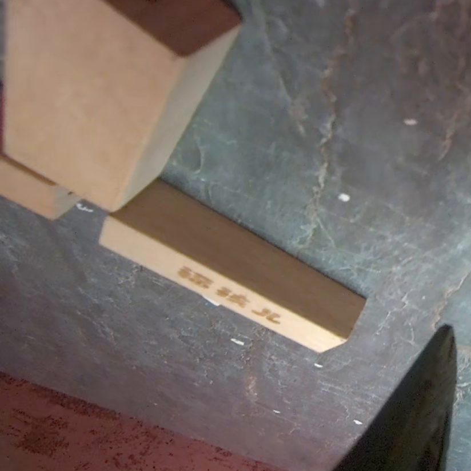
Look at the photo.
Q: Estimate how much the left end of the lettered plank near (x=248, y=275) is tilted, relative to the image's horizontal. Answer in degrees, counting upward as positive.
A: 29
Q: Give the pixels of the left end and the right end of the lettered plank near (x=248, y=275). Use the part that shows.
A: (x=122, y=204) and (x=351, y=333)
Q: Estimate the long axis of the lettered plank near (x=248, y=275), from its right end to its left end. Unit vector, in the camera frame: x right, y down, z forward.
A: [-0.81, -0.59, 0.01]
